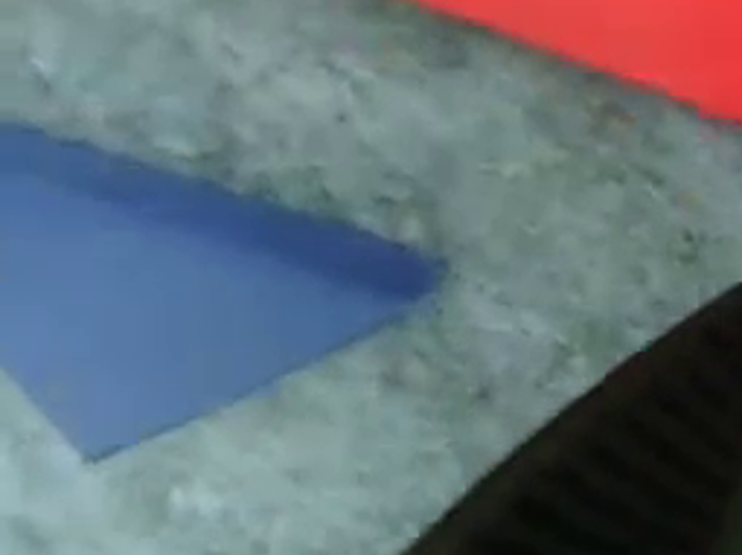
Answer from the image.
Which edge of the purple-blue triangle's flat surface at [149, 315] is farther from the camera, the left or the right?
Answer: The left edge.
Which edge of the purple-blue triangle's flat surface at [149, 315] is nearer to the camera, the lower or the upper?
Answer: The upper edge.
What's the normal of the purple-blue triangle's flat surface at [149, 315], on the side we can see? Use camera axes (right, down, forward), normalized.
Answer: (-0.45, 0.56, -0.70)
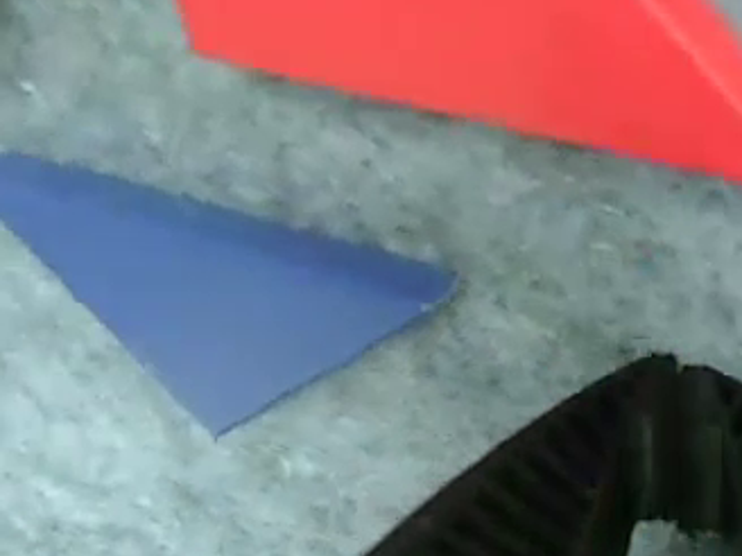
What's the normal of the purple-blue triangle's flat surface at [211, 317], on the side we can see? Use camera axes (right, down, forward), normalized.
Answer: (-0.50, 0.52, -0.69)
